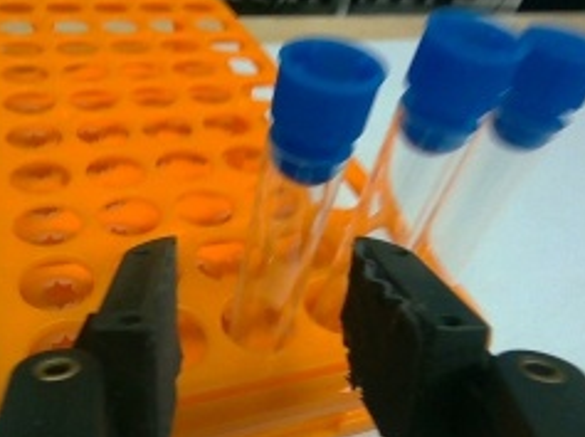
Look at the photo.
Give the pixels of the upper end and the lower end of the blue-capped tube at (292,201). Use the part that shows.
(338,40) and (250,348)
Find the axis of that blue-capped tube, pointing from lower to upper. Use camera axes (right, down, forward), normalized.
[0.20, -0.71, -0.68]
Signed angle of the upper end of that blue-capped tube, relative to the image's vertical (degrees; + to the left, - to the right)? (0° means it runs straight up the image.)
-16
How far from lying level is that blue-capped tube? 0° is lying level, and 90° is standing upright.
86°
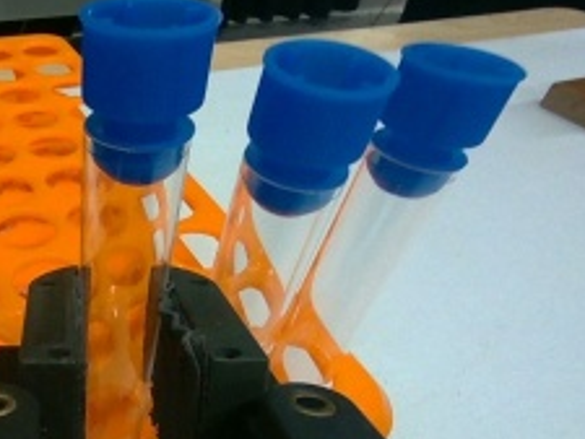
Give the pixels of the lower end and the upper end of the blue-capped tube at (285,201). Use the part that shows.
(237,340) and (339,43)
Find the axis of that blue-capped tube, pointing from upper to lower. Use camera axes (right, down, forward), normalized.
[-0.23, 0.69, 0.69]
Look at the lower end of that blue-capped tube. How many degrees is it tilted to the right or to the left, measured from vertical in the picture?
19° left
